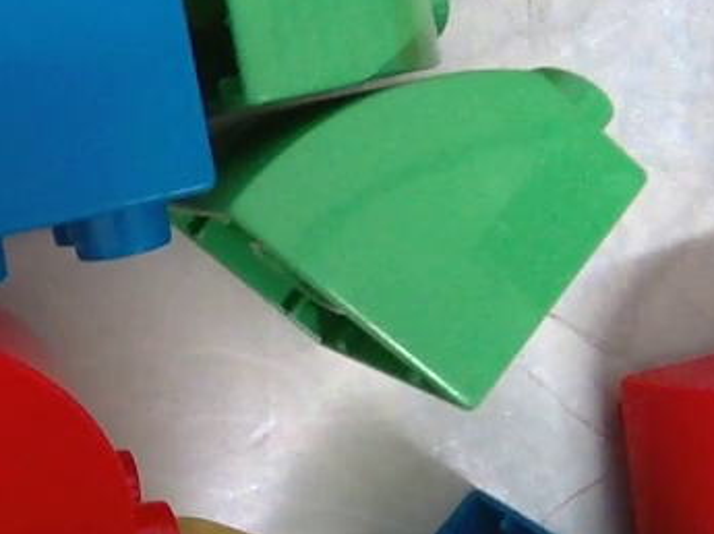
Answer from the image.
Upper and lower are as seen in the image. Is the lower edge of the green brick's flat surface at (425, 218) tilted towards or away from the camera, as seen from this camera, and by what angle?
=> 5 deg away
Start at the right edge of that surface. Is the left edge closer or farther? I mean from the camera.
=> closer
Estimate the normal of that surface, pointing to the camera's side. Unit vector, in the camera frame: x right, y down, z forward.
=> (0.47, 0.12, -0.88)
